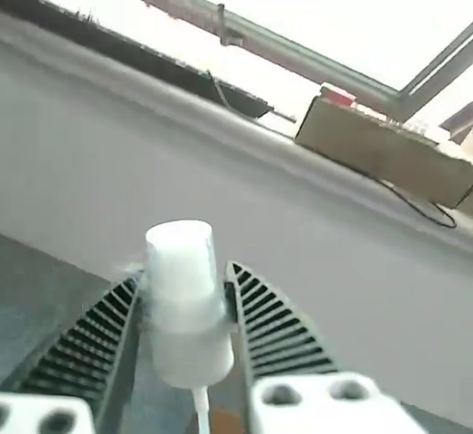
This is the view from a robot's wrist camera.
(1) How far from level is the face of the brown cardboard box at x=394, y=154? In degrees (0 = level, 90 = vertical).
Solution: 87°
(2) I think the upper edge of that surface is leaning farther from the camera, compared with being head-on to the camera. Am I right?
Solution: No
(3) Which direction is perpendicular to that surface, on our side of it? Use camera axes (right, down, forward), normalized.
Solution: (-0.06, 0.42, -0.90)
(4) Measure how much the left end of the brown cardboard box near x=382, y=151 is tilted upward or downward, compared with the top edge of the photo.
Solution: 25° up
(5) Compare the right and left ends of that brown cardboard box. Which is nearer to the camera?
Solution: Left
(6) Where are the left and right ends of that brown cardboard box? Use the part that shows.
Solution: x=305, y=115 and x=468, y=191
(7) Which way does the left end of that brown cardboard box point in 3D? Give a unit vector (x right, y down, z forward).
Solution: (-0.90, -0.42, -0.14)
